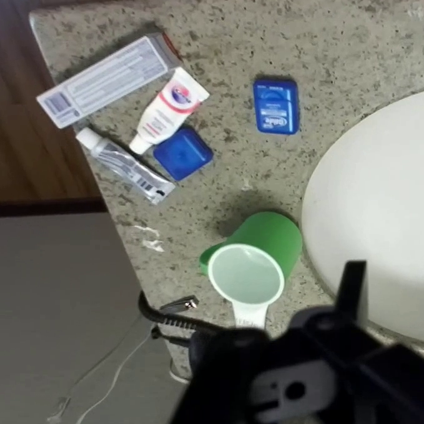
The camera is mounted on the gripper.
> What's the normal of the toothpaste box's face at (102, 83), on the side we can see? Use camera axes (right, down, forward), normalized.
x=-0.40, y=0.46, z=-0.79
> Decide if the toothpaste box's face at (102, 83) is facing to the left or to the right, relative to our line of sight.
left
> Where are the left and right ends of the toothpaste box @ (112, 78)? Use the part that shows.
(47, 116) and (172, 43)
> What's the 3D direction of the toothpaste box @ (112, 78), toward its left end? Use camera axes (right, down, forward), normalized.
x=-0.73, y=0.35, z=0.58
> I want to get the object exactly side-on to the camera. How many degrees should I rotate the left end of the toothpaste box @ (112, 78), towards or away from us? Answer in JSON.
{"turn": "towards", "degrees": 37}
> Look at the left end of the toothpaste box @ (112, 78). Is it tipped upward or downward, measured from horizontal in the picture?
down
